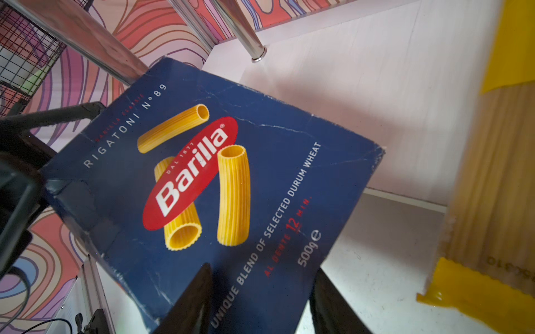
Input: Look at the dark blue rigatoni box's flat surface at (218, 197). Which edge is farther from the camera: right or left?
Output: Left
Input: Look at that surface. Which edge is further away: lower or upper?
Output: Upper
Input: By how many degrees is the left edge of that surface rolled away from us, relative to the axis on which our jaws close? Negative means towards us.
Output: 8
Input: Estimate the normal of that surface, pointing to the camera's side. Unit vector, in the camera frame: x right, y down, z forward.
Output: x=-0.08, y=-0.47, z=-0.88
